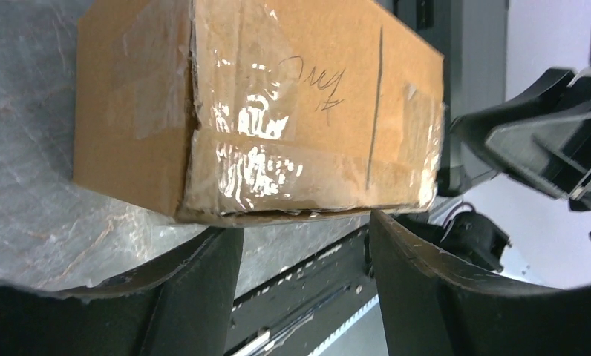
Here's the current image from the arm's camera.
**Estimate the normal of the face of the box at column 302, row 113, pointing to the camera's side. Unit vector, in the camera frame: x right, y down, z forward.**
(0.70, 0.05, -0.71)

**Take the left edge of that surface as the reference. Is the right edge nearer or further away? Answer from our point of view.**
further away

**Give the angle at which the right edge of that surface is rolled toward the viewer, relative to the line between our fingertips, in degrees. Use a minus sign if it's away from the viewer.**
-47

